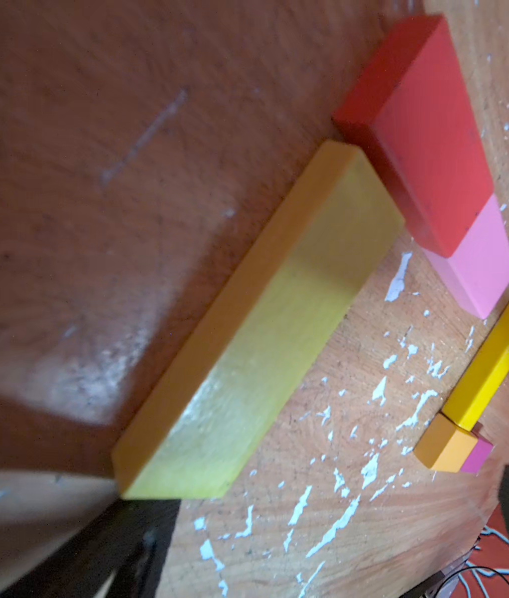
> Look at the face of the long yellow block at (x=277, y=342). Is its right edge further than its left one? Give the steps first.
Normal (right, down, forward): [0.42, 0.40, -0.81]
Result: Yep.
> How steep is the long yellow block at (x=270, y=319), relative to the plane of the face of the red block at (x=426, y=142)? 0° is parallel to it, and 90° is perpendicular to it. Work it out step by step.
Ends: upper (x=374, y=161); lower (x=145, y=511)
Axis, lower to upper (right, down, forward): [0.56, -0.82, -0.10]
Other normal: [0.45, 0.43, -0.78]
Result: 1 deg.
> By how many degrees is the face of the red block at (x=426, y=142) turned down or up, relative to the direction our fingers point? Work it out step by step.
Normal (right, down, forward): [0.45, 0.43, -0.78]
Fingers: [0.20, -0.47, 0.86]
Result: 5 deg down.
